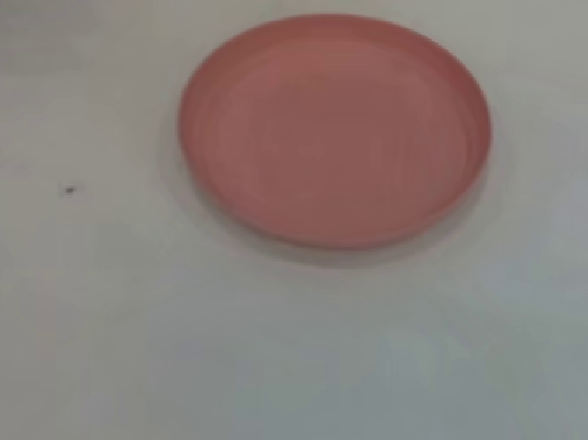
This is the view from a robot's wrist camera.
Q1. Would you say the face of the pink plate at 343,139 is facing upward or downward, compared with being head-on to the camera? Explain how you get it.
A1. Normal (right, down, forward): x=-0.03, y=-0.63, z=-0.78
Result: Up.

